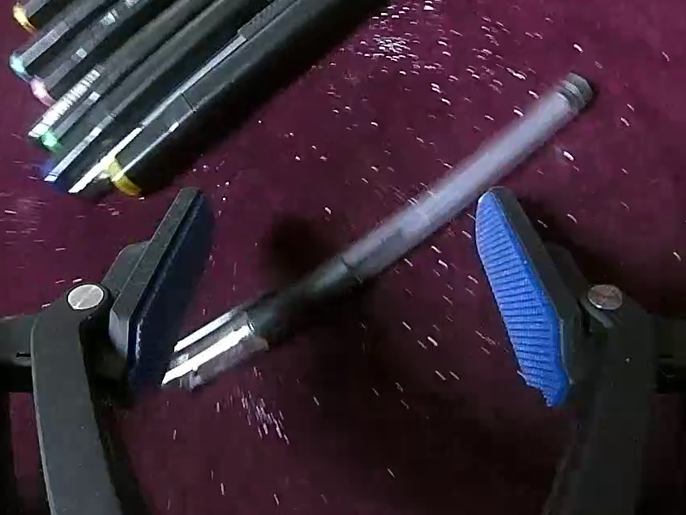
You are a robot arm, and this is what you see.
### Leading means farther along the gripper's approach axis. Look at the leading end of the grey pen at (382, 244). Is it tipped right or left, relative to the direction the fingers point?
Right.

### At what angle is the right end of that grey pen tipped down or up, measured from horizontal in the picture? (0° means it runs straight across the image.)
Up by 35 deg.

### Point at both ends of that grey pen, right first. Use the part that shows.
(589, 81) and (157, 380)

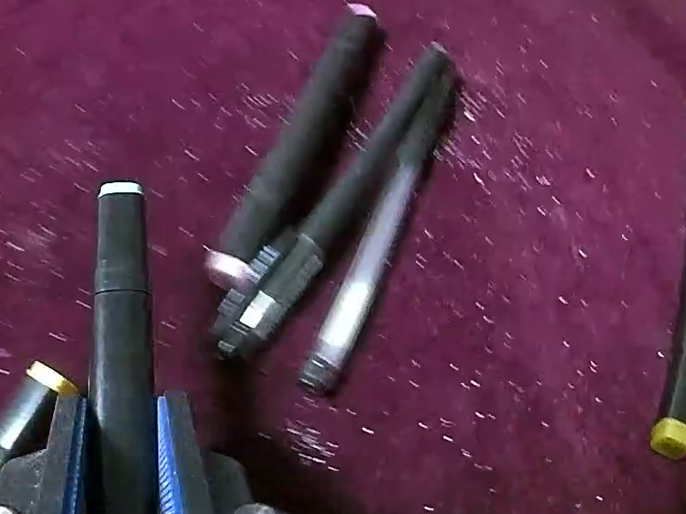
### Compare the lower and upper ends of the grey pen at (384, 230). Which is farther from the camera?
Upper.

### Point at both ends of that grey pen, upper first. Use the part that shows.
(445, 66) and (308, 389)

